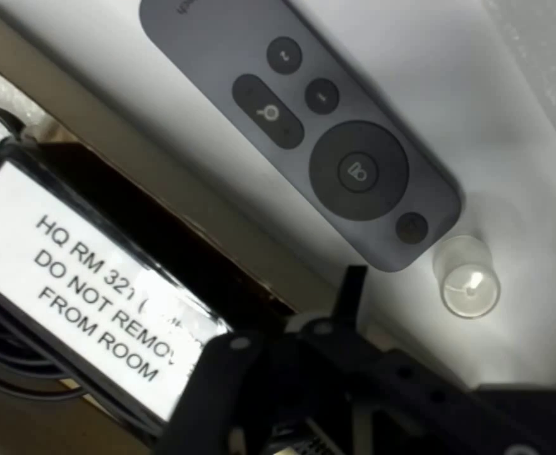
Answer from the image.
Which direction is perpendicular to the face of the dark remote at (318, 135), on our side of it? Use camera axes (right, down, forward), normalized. (-0.27, 0.23, -0.94)
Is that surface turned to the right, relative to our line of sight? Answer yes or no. No.
